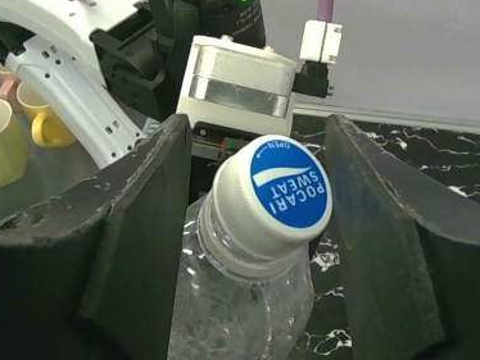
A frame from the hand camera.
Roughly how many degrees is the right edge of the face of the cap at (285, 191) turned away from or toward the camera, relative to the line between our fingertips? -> away by 17°
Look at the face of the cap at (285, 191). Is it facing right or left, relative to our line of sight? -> right
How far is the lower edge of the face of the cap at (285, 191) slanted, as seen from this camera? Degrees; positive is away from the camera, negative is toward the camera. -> -15
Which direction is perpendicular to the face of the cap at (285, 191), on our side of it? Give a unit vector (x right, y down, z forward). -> (0.26, -0.25, -0.93)
